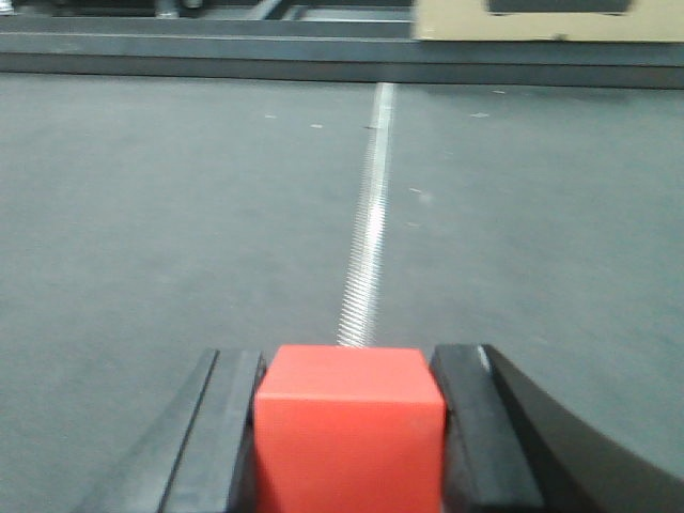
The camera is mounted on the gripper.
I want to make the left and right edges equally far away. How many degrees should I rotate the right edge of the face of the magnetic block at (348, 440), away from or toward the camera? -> Turn it toward the camera by 4 degrees.
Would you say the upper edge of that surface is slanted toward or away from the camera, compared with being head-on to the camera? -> Toward the camera.
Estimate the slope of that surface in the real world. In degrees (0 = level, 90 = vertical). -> 62 degrees.
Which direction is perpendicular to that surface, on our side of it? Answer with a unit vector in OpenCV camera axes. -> (0.05, 0.19, -0.98)
